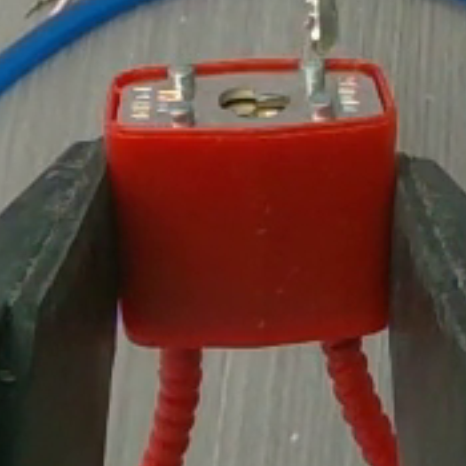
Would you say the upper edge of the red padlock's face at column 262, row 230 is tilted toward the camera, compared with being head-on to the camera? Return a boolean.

true

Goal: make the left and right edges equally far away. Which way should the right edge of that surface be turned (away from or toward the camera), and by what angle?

turn it toward the camera by 4 deg

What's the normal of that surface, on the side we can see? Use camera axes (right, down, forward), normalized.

[0.03, 0.48, -0.88]

